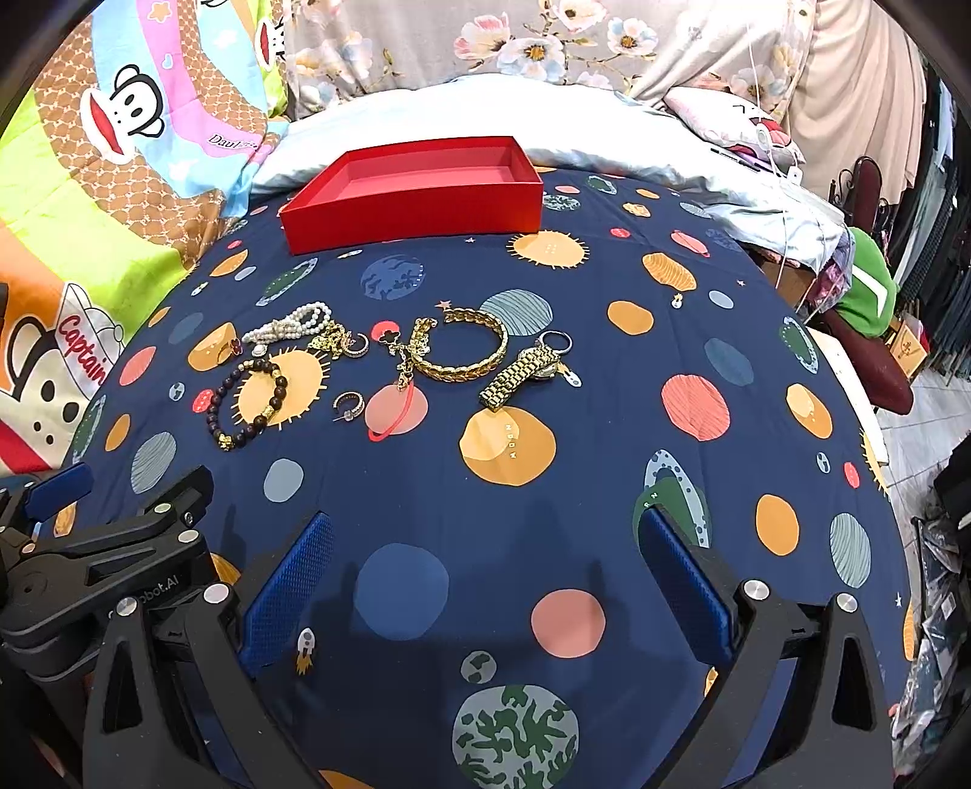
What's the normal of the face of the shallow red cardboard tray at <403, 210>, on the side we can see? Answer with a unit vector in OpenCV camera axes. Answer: (0.05, 0.78, -0.62)
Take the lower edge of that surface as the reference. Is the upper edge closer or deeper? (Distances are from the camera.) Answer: Closer
